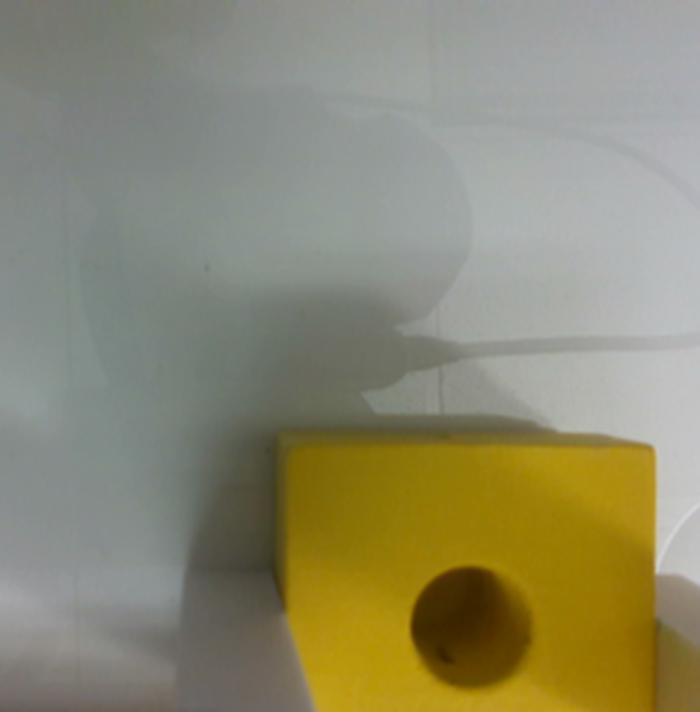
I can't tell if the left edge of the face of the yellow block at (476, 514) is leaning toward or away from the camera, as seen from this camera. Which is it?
toward
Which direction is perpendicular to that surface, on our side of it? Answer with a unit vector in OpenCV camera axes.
[0.12, -0.01, -0.99]
